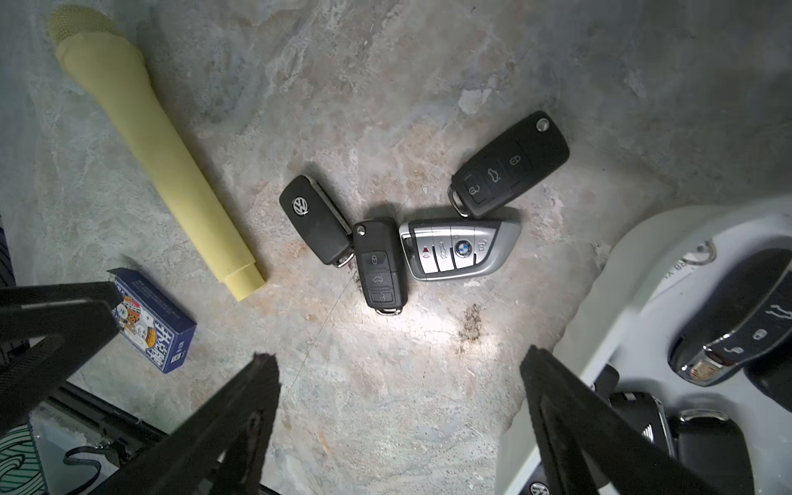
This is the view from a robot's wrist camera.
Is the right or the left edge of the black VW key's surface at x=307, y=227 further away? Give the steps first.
Normal (right, down, forward): (-0.31, 0.11, -0.94)
Result: Left
